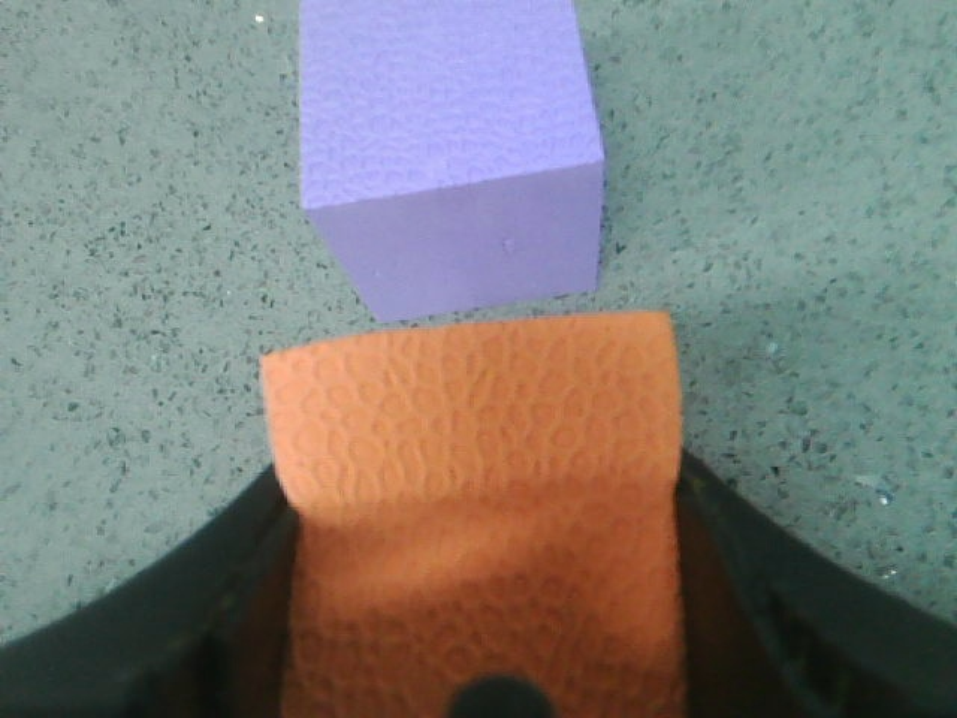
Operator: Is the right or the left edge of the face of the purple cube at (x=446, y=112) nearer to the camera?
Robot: The right edge.
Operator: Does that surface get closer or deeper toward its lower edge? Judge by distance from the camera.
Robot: Closer.
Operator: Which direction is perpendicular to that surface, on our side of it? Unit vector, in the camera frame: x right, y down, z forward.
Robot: x=-0.14, y=-0.35, z=-0.93
